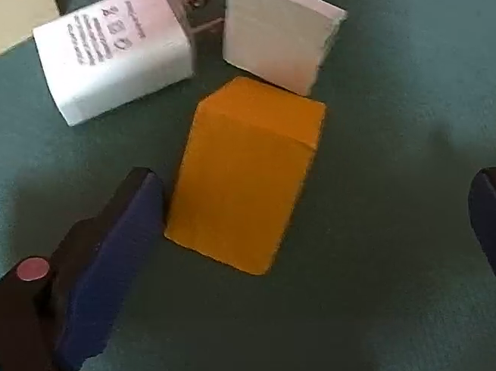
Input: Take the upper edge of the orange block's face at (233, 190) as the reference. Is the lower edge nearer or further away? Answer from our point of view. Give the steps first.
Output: Normal (right, down, forward): (-0.23, 0.37, -0.90)
Result: further away
